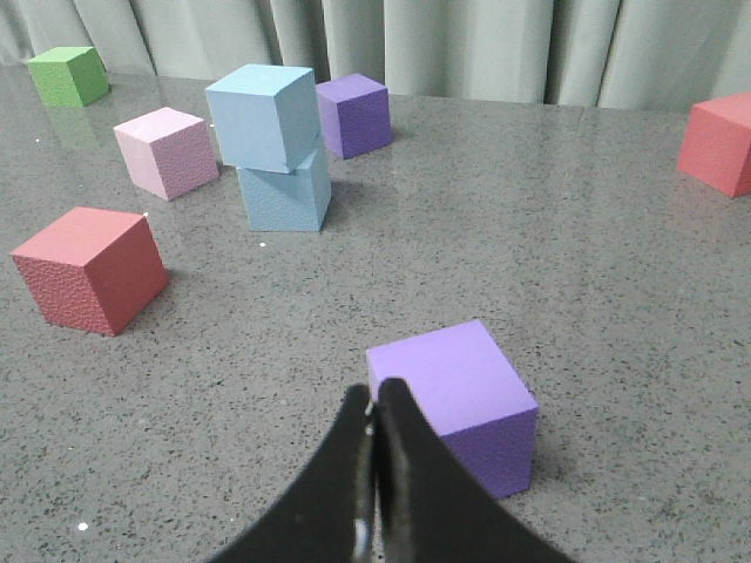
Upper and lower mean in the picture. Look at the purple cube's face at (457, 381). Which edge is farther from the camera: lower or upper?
The upper edge
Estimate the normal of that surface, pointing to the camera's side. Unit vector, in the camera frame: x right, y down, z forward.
(-0.07, -0.78, -0.62)
